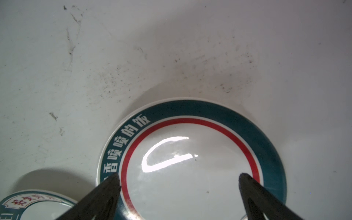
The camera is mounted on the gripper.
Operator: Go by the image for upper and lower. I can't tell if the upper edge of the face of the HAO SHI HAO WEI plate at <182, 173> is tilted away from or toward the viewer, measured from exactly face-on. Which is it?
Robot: toward
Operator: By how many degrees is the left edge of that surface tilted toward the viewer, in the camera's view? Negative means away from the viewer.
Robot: -3
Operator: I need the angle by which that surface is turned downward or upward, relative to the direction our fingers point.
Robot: up by 15 degrees
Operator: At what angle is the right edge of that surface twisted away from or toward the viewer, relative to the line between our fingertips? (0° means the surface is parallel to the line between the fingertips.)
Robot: toward by 4 degrees
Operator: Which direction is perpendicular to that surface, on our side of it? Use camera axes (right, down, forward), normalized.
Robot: (-0.09, 0.20, -0.98)
